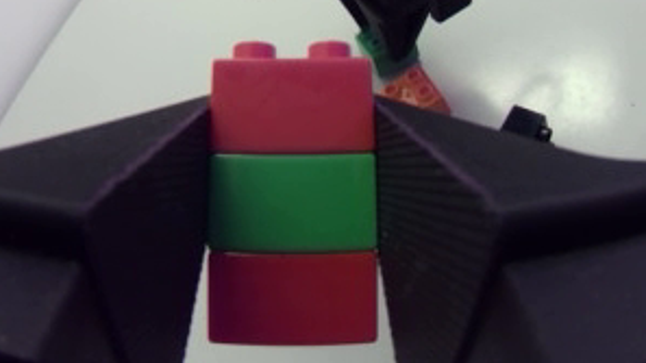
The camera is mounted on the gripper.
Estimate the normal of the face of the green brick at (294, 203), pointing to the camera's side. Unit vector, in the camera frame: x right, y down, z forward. [0.10, 0.10, -0.99]
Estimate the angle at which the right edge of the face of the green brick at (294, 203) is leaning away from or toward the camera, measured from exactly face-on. away by 2°
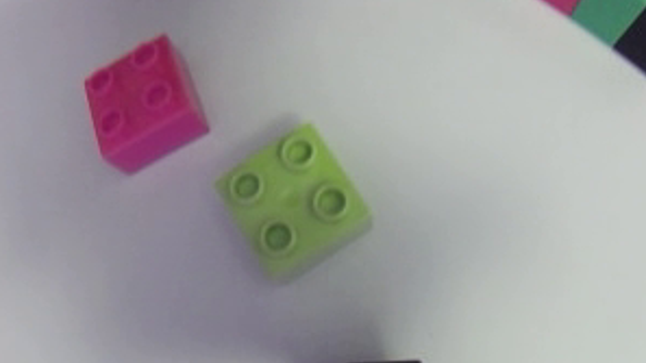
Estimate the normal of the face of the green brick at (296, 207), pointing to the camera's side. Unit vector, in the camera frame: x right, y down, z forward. [-0.11, -0.31, -0.94]
